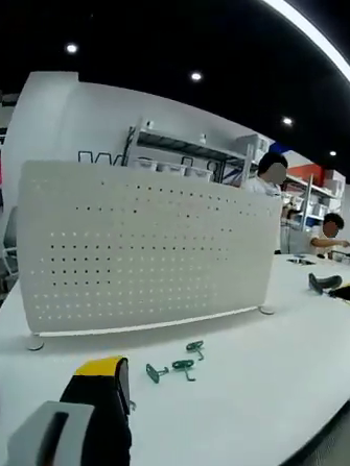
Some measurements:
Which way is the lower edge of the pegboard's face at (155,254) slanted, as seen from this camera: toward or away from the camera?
Away from the camera

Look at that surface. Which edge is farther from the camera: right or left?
The right edge

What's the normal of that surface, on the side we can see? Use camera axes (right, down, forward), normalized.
(0.37, 0.16, -0.91)

